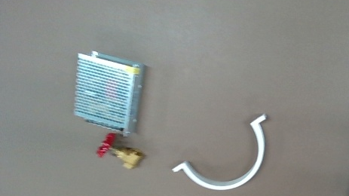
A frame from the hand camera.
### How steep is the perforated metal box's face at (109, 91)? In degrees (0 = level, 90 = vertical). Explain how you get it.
Normal (right, down, forward): (-0.34, 0.10, -0.93)
Up: (-0.32, 0.09, -0.94)
Result: 1 degree

